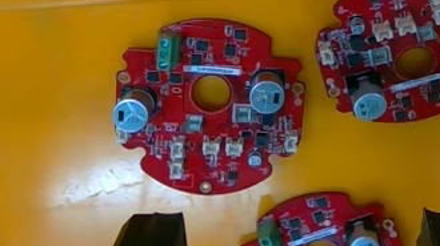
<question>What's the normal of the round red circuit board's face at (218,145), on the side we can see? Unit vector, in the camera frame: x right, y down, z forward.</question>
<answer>[-0.10, 0.38, -0.92]</answer>
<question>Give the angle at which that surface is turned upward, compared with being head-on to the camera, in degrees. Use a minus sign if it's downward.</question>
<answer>-25</answer>
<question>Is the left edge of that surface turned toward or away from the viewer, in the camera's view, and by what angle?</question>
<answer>6° away</answer>
